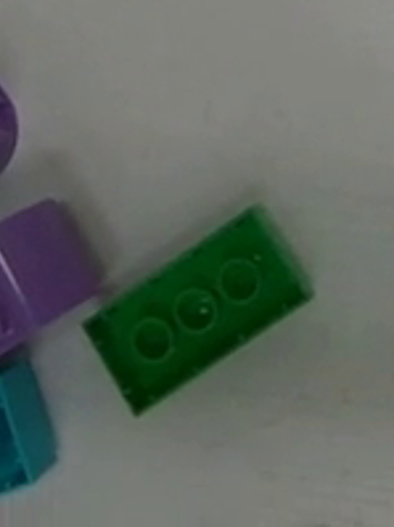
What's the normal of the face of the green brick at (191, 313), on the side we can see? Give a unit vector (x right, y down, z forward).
[-0.28, 0.13, -0.95]
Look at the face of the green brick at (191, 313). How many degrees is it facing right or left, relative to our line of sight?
left by 17 degrees
